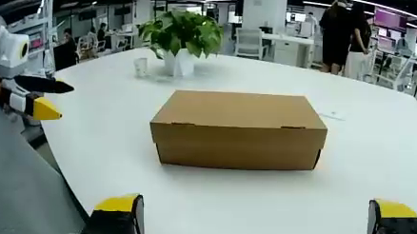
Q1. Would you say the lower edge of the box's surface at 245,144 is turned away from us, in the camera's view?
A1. Yes.

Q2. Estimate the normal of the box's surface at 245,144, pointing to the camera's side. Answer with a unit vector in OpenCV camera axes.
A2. x=-0.16, y=0.48, z=-0.86

